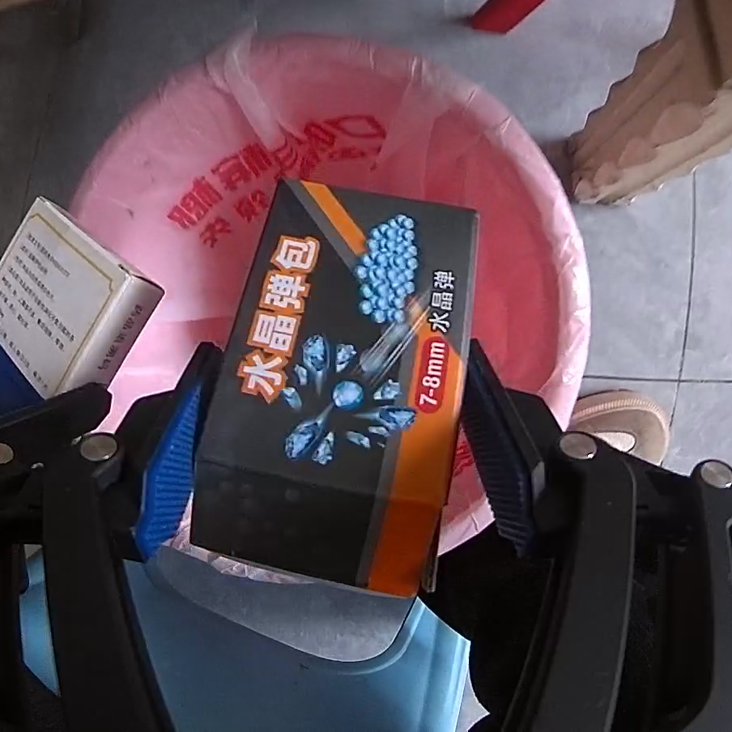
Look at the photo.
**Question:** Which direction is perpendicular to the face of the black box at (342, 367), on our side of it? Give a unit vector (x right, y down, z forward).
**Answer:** x=0.00, y=-0.28, z=-0.96

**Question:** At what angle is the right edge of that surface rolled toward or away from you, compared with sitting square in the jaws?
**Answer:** Toward by 3 deg.

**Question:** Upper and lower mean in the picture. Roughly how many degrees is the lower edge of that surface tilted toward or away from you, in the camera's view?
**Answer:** Toward by 16 deg.

